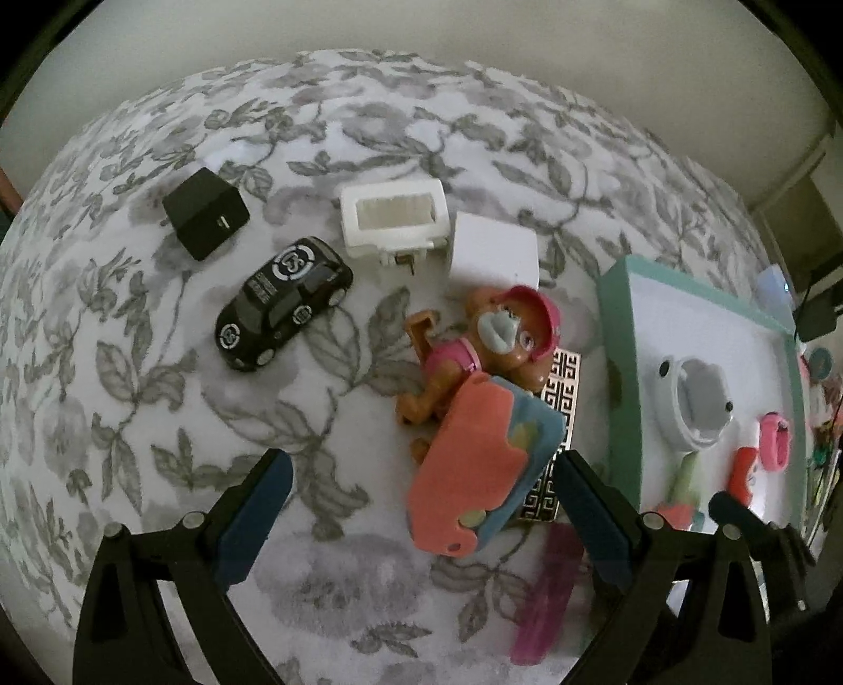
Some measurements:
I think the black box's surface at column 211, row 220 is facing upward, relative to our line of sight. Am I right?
no
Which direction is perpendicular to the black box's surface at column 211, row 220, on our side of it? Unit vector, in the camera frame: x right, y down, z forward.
[0.73, 0.63, -0.27]
